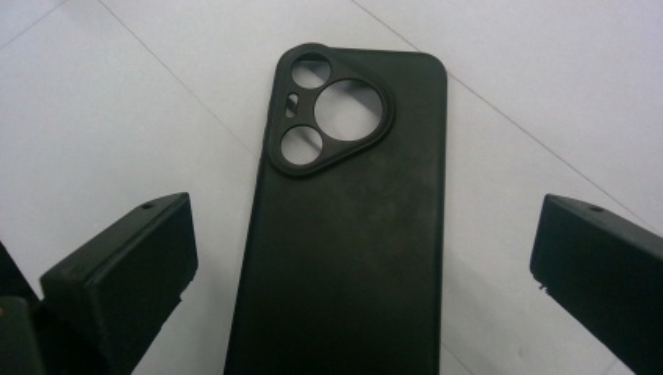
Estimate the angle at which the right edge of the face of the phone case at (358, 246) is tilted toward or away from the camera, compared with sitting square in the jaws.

3 degrees toward the camera.

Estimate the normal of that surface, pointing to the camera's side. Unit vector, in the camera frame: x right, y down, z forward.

x=-0.05, y=-0.25, z=-0.97

